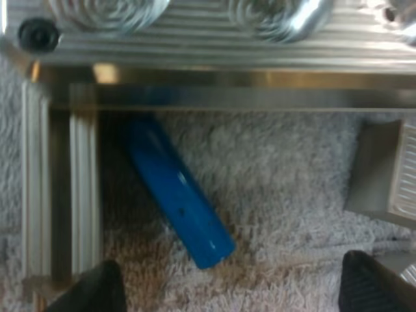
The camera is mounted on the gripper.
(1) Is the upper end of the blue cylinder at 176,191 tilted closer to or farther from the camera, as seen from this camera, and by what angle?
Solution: 2° farther.
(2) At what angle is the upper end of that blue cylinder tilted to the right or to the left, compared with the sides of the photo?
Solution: 31° left.
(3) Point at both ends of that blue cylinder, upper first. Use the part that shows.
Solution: 133,120 and 219,262
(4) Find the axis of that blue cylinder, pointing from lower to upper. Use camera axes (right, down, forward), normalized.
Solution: [-0.52, -0.85, 0.07]
